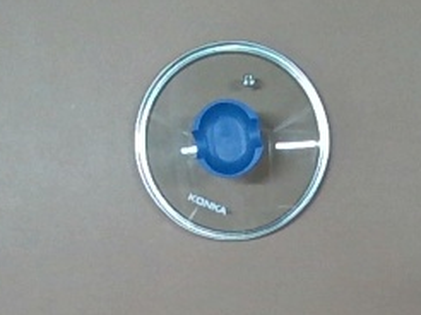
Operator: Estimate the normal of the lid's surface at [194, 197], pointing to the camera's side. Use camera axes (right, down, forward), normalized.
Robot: (-0.10, -0.07, -0.99)
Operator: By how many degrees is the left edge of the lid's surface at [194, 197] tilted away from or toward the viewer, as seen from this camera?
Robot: Away by 7 deg
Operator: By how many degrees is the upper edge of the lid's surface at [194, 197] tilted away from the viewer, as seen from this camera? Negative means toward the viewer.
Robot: 1
